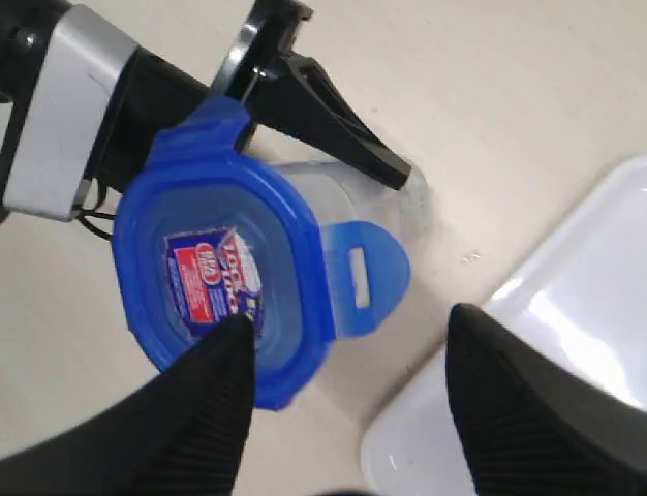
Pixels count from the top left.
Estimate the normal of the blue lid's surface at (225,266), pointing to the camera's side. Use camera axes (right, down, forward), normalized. (-0.37, 0.13, -0.92)
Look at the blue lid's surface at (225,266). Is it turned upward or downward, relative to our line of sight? Down.
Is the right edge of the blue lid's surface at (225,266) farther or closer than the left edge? Closer.
